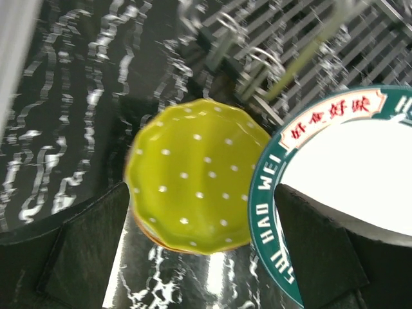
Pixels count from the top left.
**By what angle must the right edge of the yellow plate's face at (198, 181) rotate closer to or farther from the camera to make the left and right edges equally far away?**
turn it 6 degrees closer to the camera

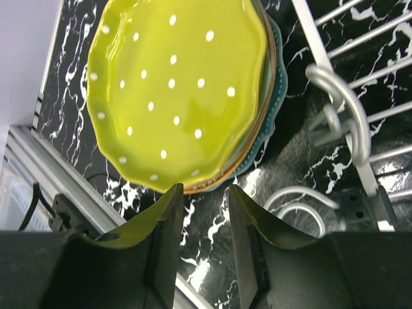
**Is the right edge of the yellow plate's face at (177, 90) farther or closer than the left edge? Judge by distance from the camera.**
closer

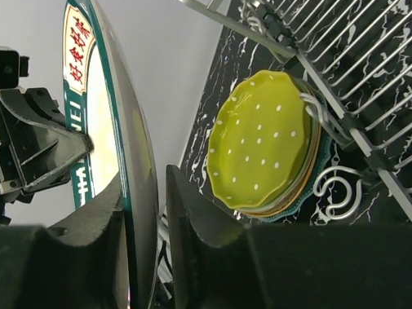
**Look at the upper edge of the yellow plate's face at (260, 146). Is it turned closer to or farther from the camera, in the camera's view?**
farther

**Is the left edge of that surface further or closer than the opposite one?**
further

